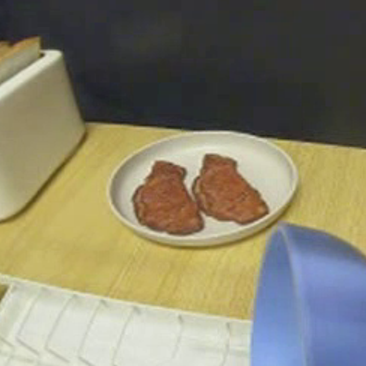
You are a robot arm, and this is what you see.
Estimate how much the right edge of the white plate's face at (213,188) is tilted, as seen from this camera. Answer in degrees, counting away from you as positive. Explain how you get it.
Normal (right, down, forward): (-0.13, -0.72, -0.68)
Result: -7
